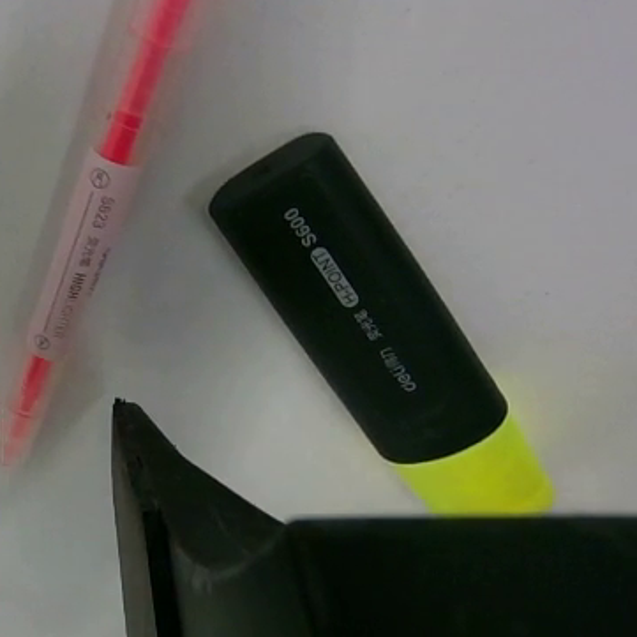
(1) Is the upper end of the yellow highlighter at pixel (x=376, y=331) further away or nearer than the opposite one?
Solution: nearer
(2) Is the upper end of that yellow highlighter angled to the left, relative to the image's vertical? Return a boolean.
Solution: true
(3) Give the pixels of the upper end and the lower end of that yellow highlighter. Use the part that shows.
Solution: (x=256, y=161) and (x=512, y=525)
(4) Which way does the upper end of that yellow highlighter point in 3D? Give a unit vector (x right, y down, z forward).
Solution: x=-0.48, y=-0.68, z=-0.55
